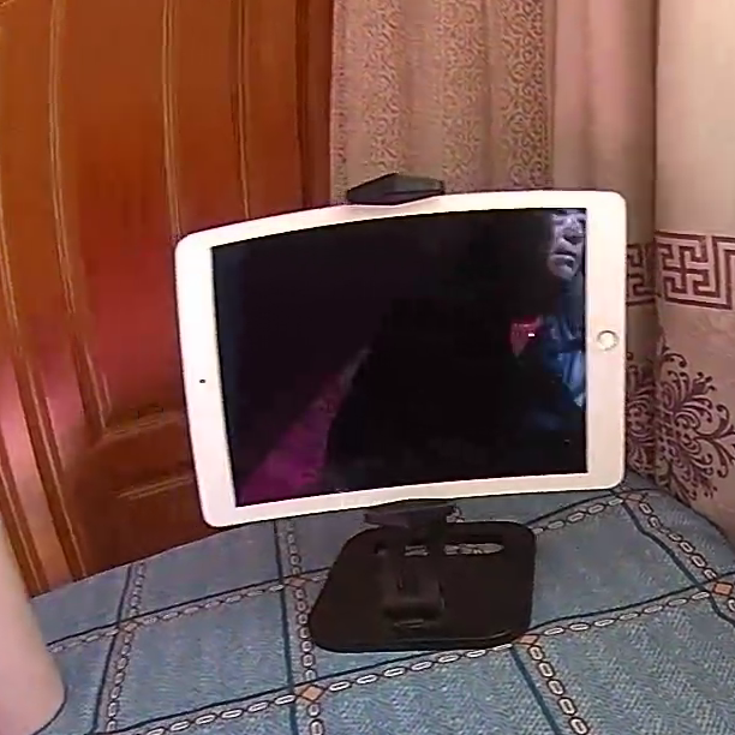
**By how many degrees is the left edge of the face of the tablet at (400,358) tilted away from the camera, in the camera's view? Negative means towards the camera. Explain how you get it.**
Normal (right, down, forward): x=-0.13, y=0.07, z=-0.99
Result: 5

